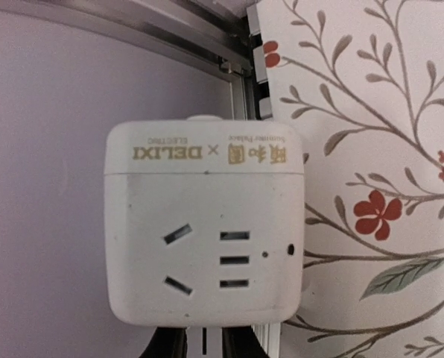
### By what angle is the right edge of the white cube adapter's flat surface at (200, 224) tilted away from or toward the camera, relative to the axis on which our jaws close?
0 deg

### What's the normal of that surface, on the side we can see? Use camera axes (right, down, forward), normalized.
(0.08, -0.04, -1.00)

